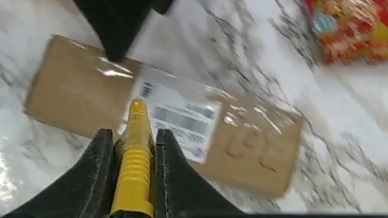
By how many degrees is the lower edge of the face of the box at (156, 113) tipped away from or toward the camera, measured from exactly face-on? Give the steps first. Normal (right, down, forward): x=0.17, y=-0.18, z=-0.97
Result: toward by 9°
